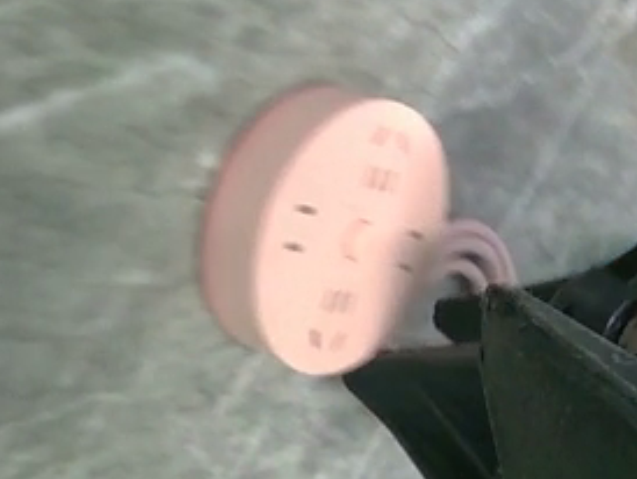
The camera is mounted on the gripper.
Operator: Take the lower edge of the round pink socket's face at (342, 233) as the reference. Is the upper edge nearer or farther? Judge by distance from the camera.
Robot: Nearer
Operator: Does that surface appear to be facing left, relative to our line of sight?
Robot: No
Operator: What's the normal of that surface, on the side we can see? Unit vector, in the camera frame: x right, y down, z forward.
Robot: [0.72, 0.28, -0.63]
